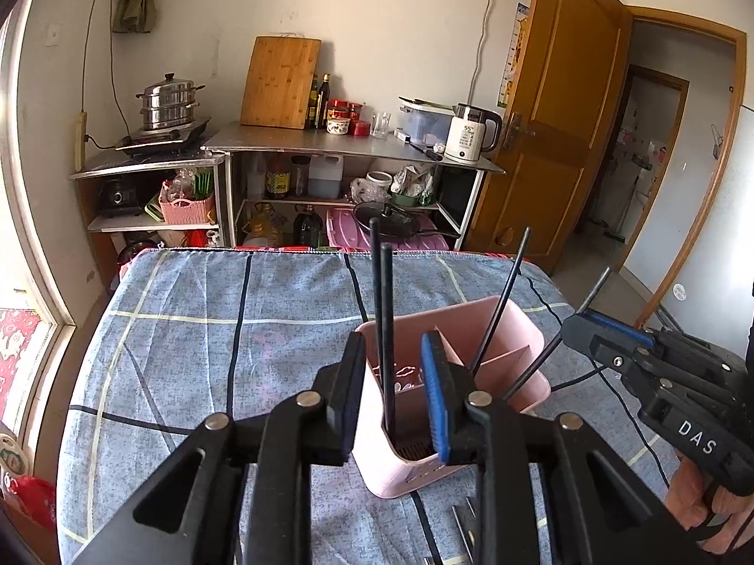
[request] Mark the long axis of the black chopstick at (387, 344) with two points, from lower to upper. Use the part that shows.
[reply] (389, 442) and (386, 245)
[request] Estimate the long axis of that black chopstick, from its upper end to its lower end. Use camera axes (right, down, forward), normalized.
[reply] [0.03, 0.87, 0.49]
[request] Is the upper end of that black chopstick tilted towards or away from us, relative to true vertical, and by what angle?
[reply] 7° away from us
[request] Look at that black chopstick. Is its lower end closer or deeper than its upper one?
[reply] deeper
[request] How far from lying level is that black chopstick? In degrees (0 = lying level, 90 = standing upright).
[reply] 76°
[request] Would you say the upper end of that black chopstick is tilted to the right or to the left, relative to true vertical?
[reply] to the left
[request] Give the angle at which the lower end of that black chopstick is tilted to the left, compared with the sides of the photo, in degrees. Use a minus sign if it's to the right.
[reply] -1
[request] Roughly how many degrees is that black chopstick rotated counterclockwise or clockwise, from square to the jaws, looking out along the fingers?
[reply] 1° counterclockwise
